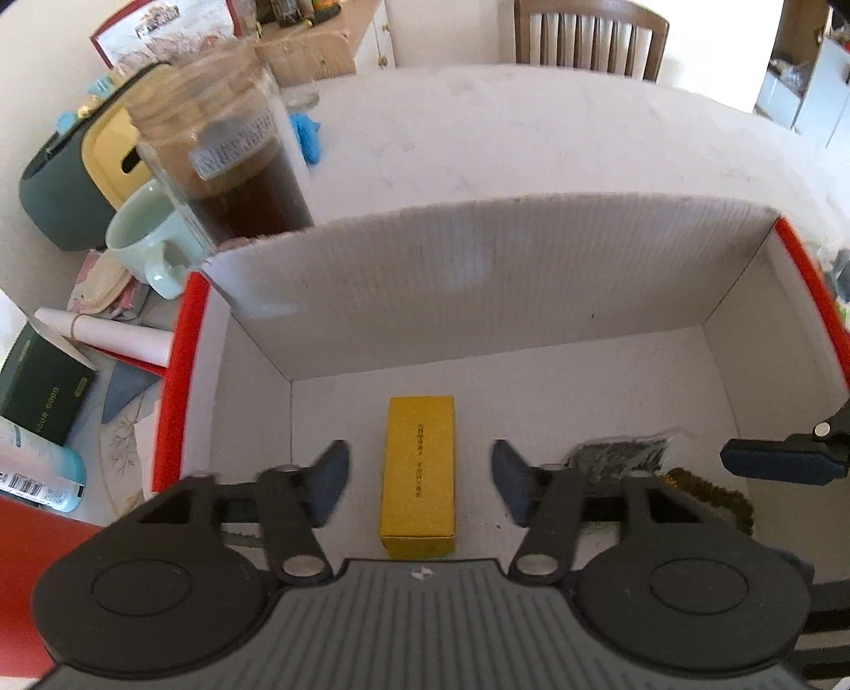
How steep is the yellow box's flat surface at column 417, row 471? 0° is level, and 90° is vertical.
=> 11 deg
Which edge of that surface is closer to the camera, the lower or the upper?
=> lower
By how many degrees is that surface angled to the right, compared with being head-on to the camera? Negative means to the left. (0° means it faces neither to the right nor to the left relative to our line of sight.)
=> -7
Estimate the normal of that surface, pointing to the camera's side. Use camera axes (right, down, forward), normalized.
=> (-0.10, -0.64, -0.76)
